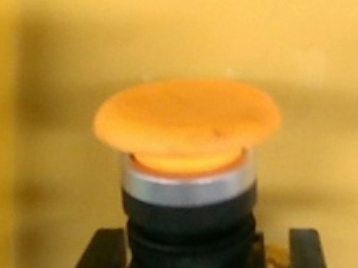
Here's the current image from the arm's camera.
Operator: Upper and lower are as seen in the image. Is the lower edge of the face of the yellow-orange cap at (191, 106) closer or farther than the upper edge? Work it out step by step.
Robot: Normal (right, down, forward): [0.03, -0.86, -0.51]
Result: Closer.
